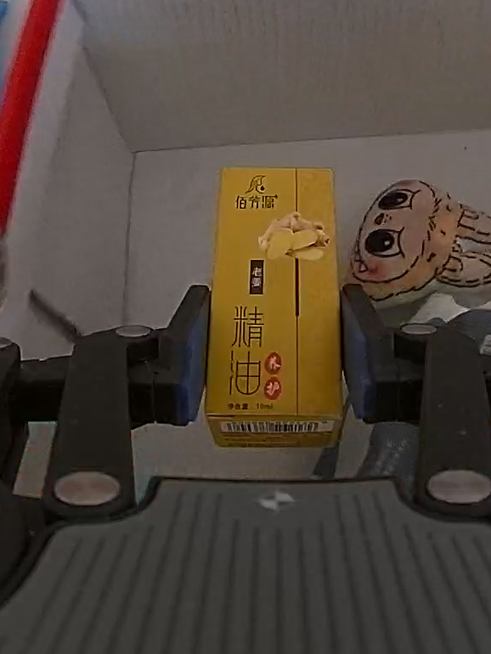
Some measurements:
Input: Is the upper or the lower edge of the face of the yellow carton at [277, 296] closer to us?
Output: Lower
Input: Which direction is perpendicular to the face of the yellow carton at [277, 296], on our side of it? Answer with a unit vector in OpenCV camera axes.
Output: x=-0.02, y=-0.37, z=-0.93
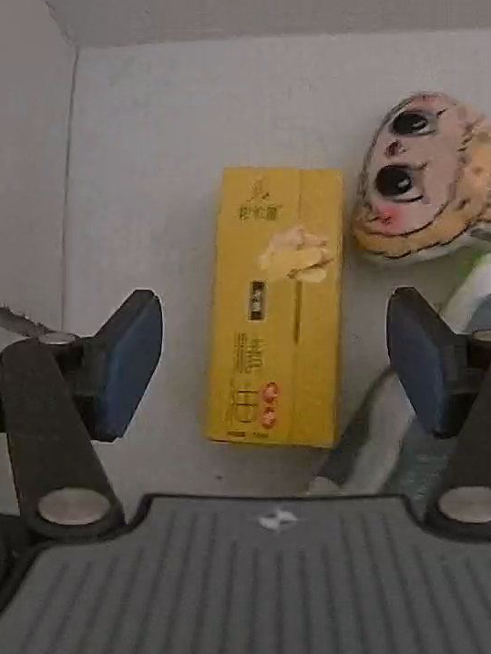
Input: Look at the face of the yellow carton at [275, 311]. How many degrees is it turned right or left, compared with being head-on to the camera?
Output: Left by 4 deg
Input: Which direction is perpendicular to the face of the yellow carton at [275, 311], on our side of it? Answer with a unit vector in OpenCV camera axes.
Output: x=-0.11, y=-0.11, z=-0.99
